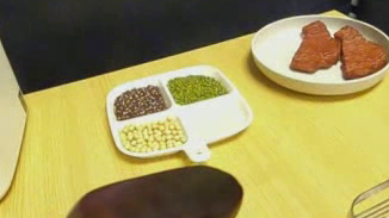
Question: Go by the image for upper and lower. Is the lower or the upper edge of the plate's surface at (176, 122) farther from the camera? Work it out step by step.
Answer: Normal (right, down, forward): (-0.10, -0.79, -0.61)
Result: Upper

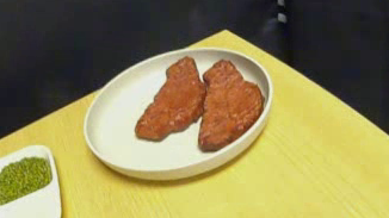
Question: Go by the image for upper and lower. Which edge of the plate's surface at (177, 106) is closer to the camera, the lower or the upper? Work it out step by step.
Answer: Normal (right, down, forward): (-0.34, -0.71, -0.62)
Result: Lower

